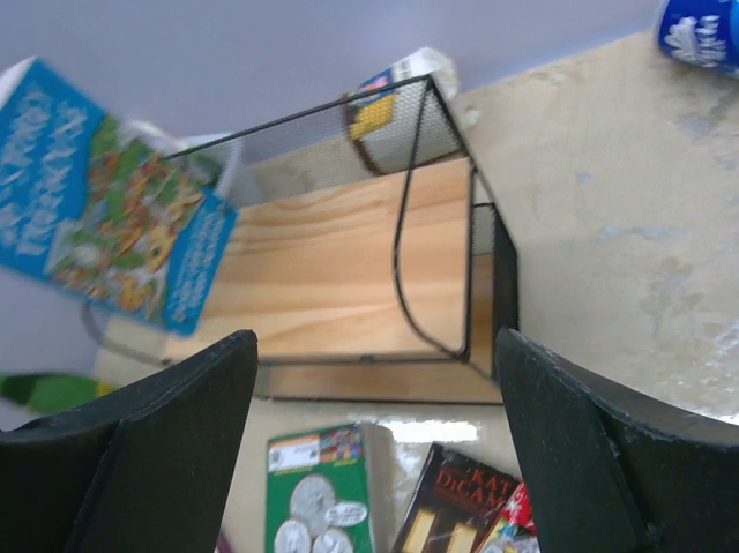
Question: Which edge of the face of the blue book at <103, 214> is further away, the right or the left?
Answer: right

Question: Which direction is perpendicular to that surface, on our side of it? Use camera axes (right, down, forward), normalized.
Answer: [0.86, 0.03, -0.51]

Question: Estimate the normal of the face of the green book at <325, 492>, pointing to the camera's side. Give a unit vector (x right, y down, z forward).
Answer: [-0.52, -0.38, -0.77]

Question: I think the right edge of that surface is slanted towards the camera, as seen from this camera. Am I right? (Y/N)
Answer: Y

